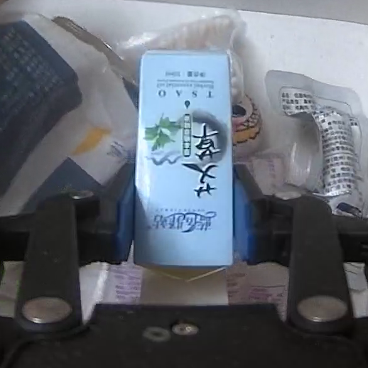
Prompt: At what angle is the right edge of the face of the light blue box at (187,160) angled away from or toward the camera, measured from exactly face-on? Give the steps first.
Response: Normal (right, down, forward): x=0.02, y=-0.17, z=-0.99
Result: 1 degree away from the camera

